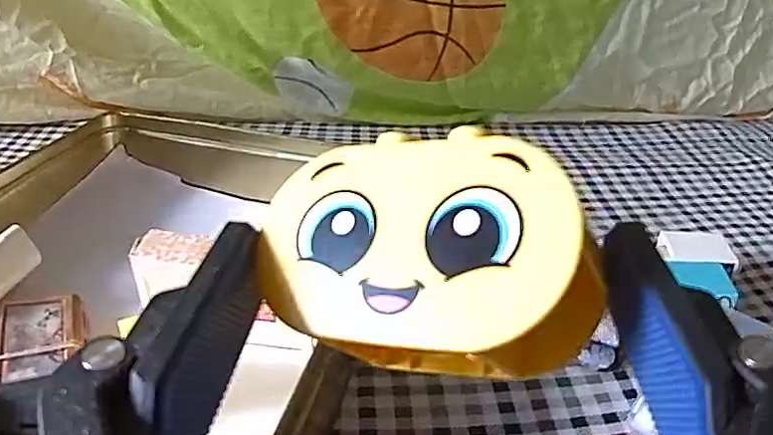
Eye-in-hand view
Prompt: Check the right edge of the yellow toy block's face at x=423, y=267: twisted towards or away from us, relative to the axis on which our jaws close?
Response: towards us

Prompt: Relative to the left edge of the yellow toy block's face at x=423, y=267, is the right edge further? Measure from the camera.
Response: no

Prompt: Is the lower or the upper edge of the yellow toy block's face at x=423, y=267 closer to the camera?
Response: the lower edge

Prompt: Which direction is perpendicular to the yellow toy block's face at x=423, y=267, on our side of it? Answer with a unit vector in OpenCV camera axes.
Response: x=-0.37, y=-0.45, z=-0.81

